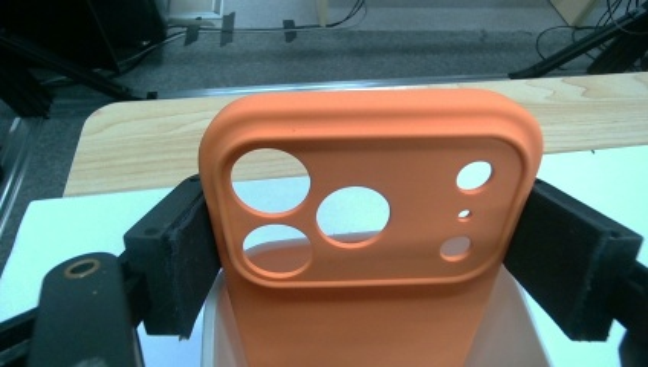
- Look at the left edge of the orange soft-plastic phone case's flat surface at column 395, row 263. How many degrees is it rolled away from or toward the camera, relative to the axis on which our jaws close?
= 0°
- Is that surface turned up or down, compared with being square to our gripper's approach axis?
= Down
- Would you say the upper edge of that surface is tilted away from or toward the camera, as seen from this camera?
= Toward the camera
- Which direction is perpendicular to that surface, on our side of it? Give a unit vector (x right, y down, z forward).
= x=0.00, y=0.51, z=-0.86
